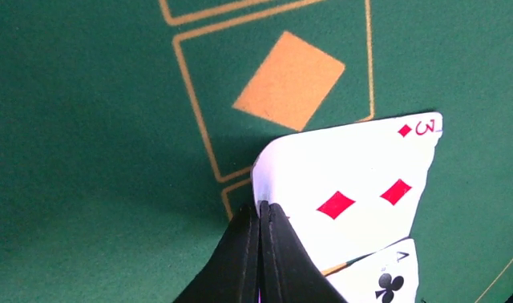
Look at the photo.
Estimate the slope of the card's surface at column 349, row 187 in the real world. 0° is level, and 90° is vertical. 1 degree.
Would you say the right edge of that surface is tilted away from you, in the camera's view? Yes.
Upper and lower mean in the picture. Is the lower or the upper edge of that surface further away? Lower.
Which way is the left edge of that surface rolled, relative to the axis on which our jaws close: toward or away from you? Toward.
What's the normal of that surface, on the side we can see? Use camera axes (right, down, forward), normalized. [0.37, 0.43, -0.82]
